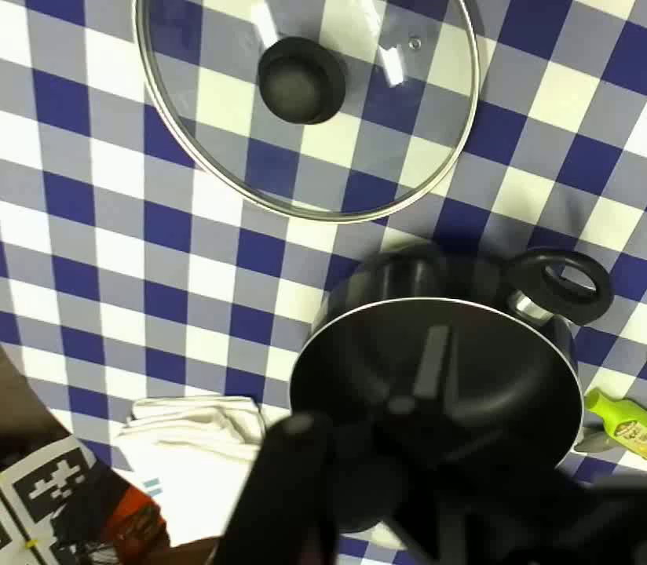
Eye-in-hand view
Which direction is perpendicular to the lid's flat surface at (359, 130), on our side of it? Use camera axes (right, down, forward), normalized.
(-0.28, 0.55, -0.79)
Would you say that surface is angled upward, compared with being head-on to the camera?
no
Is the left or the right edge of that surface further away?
left
